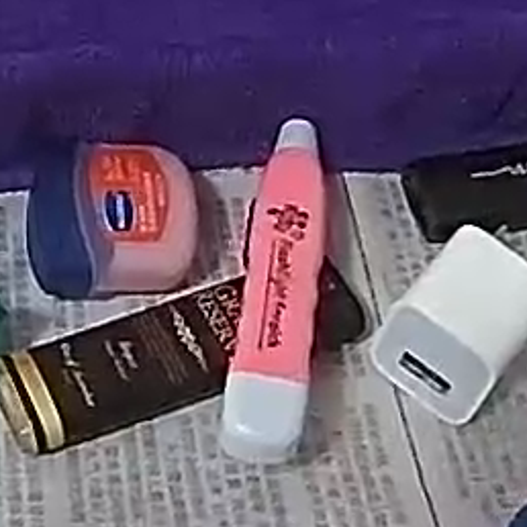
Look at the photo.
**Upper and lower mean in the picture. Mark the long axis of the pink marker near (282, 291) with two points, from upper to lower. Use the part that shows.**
(302, 119) and (258, 462)

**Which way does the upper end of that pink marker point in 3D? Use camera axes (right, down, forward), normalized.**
x=0.10, y=-0.75, z=0.65

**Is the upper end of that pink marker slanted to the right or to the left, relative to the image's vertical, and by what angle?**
7° right

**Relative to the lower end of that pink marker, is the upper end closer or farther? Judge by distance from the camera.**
farther

